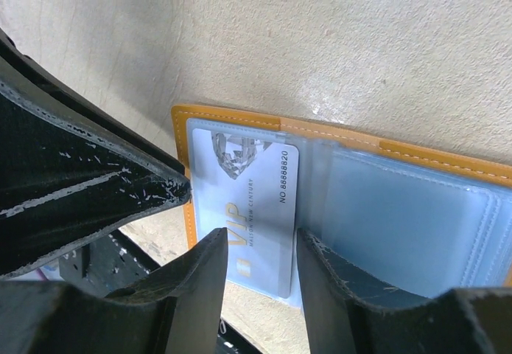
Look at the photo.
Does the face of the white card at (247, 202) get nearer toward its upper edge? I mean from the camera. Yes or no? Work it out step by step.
Normal (right, down, forward): [-0.52, 0.36, -0.78]
Result: yes
